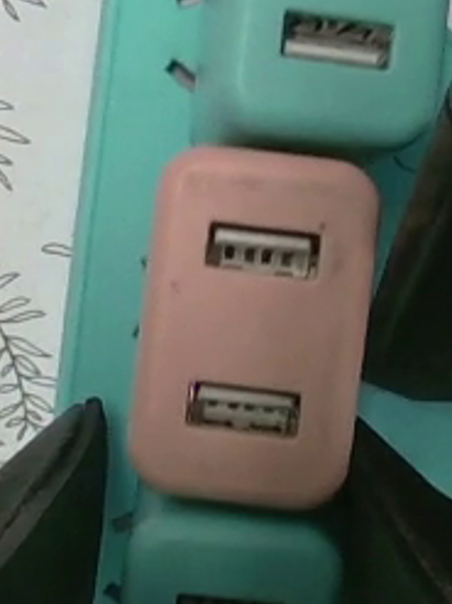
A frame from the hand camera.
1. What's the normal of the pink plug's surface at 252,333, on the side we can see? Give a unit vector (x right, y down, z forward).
[-0.02, 0.04, -1.00]
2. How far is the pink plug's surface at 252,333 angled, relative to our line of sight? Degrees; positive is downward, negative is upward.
4
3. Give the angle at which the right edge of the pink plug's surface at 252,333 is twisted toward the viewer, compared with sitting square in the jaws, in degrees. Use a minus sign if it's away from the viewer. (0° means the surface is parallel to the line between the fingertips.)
1
